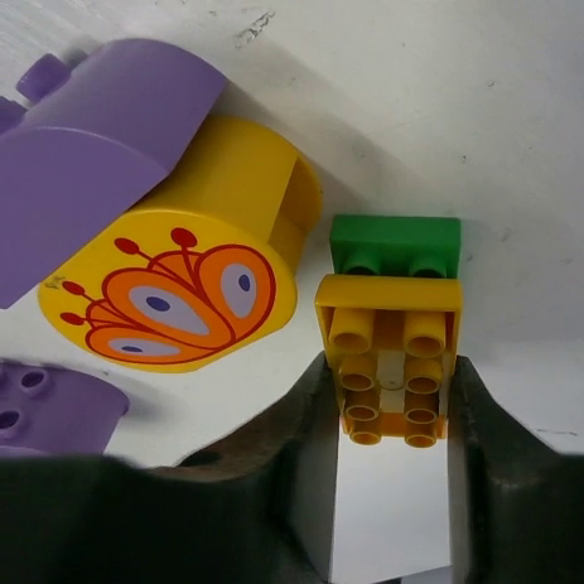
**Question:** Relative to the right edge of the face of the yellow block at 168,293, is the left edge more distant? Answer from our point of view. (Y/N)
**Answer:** Y

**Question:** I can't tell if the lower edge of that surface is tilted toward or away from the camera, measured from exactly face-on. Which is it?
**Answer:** Away

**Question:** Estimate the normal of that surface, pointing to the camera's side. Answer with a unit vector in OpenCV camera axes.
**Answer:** [-0.21, 0.73, -0.65]

